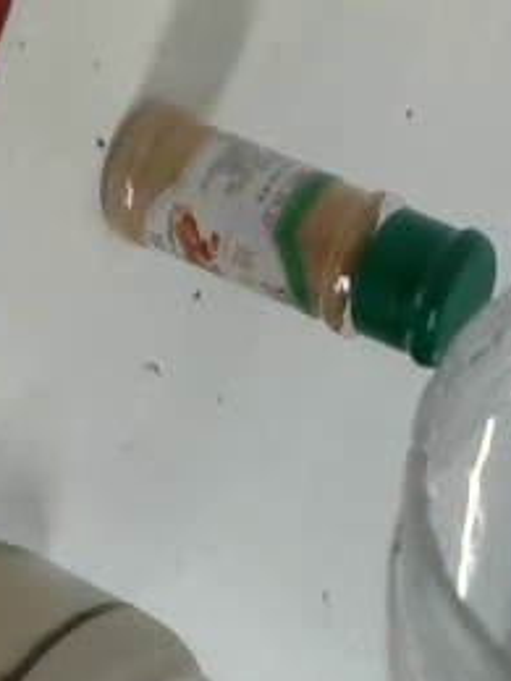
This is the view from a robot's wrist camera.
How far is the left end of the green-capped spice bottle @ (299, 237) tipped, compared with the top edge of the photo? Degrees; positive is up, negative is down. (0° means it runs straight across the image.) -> 24
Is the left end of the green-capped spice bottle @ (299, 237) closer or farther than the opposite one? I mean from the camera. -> farther
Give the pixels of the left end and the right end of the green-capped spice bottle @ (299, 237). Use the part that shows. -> (108, 153) and (481, 316)
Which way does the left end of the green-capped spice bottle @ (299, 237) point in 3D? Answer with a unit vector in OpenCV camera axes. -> x=-0.81, y=-0.37, z=0.46
